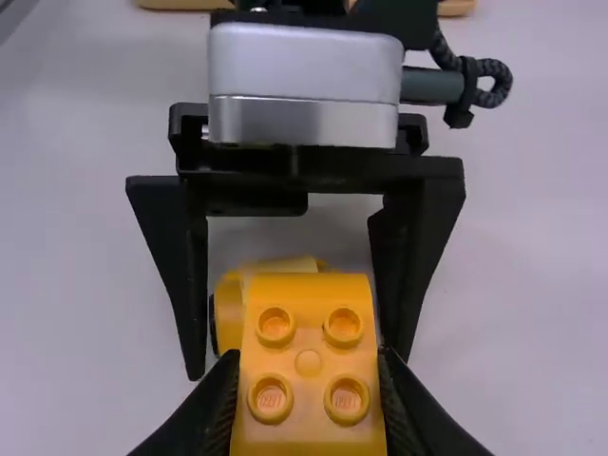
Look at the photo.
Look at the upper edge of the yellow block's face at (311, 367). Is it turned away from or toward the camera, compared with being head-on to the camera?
away from the camera
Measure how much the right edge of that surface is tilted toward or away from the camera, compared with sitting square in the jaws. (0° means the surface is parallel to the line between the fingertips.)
3° away from the camera
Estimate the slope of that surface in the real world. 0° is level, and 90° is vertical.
5°
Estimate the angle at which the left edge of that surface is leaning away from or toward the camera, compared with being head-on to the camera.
3° toward the camera
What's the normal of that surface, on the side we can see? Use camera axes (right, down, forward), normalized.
x=0.03, y=-0.55, z=-0.83
